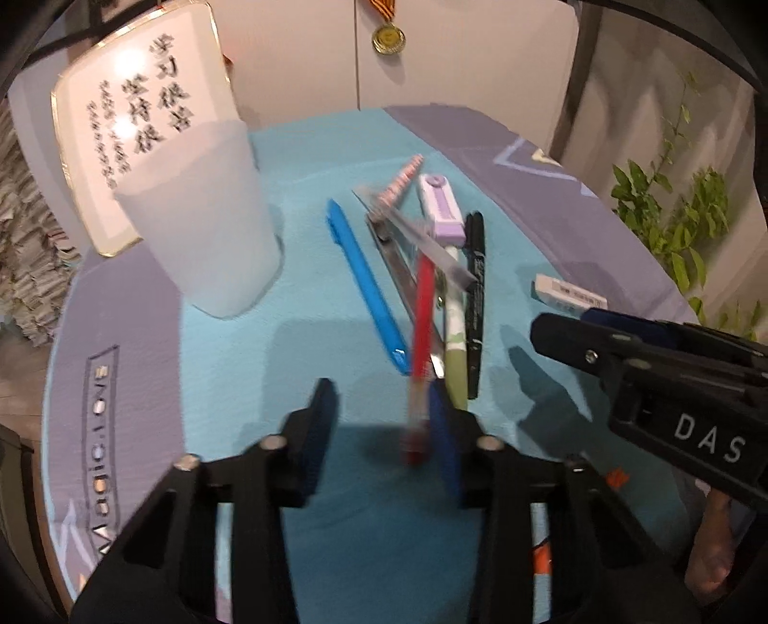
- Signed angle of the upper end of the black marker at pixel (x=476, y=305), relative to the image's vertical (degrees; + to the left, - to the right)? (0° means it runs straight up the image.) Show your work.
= Ends: upper (x=474, y=211); lower (x=471, y=398)
Result: -1
